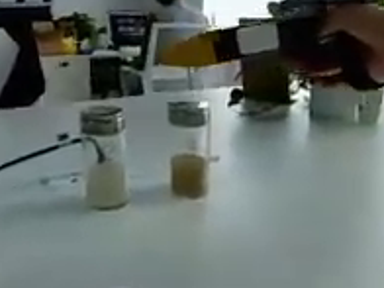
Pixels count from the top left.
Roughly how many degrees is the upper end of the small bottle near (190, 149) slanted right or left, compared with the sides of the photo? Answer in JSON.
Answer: {"direction": "right", "degrees": 1}
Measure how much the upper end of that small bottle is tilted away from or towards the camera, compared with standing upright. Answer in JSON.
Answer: {"direction": "towards", "degrees": 1}
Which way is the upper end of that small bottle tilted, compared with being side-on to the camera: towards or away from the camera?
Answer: Towards.
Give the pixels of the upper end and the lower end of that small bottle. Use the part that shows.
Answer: (191, 102) and (189, 197)
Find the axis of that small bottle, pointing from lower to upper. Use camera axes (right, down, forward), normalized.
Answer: x=0.01, y=-0.95, z=-0.30
